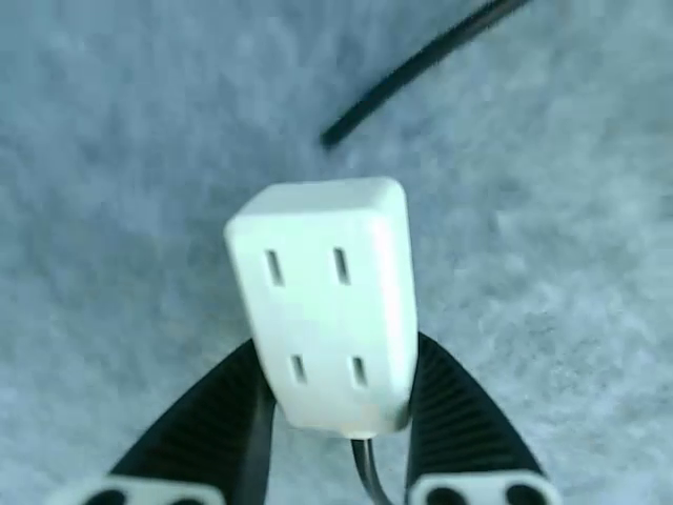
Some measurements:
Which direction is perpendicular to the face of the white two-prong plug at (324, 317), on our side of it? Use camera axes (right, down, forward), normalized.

[-0.16, 0.50, -0.85]

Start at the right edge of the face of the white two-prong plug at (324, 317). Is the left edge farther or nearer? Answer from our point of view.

Farther.

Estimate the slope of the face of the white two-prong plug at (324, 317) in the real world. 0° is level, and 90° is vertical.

8 degrees.

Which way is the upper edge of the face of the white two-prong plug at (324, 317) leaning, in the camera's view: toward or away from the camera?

Toward.

